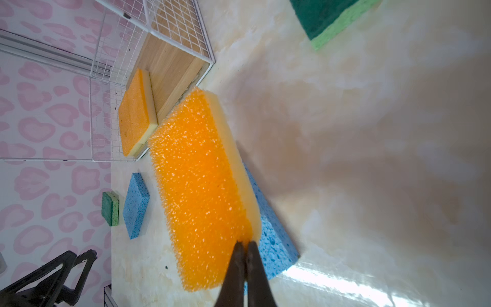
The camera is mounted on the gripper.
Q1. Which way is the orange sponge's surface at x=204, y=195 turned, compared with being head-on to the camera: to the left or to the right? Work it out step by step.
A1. Normal (right, down, forward): (-0.51, -0.08, -0.86)
Result: to the left

